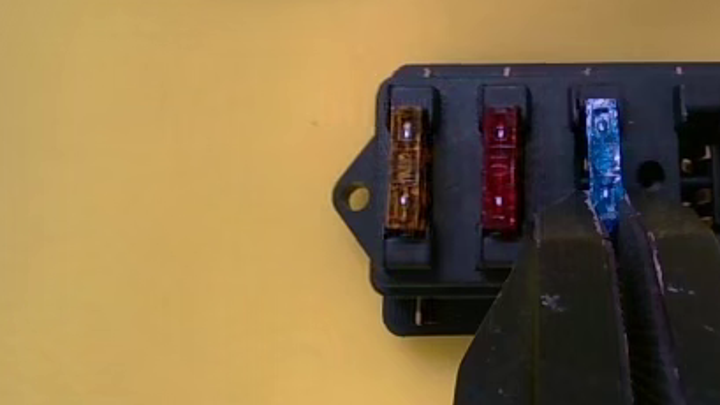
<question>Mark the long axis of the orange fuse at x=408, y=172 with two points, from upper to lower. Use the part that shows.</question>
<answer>x=408, y=106 and x=408, y=238</answer>
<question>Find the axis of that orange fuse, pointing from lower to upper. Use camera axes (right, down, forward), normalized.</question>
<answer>(0.01, -0.99, 0.16)</answer>
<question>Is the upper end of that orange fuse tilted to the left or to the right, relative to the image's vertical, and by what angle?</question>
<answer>0 degrees</answer>
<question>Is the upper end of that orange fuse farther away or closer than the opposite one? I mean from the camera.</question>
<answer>farther away</answer>
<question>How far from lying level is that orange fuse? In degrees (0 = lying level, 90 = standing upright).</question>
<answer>0 degrees</answer>
